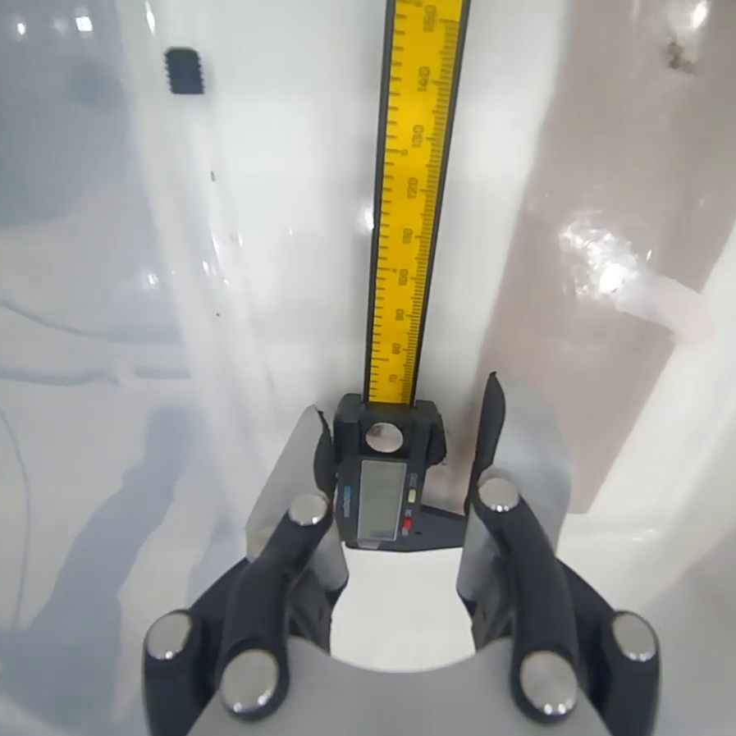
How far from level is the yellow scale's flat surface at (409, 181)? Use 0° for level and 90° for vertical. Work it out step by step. Normal (right, down, forward): [-0.08, 0.50, -0.86]
Up: [-0.04, 0.49, -0.87]
Result: 2 degrees
